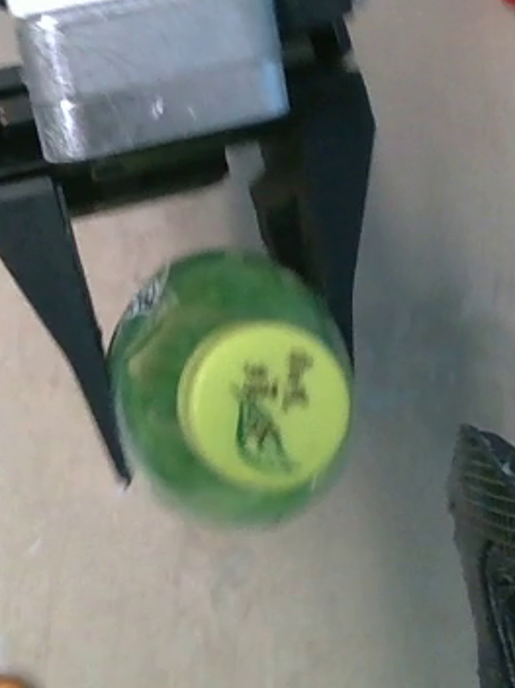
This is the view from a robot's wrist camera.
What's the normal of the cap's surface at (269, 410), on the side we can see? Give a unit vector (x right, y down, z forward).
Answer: (0.18, 0.04, -0.98)
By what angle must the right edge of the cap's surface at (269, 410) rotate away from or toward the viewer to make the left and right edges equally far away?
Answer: turn it 11 deg toward the viewer
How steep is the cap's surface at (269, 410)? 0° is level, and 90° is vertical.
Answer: 15 deg
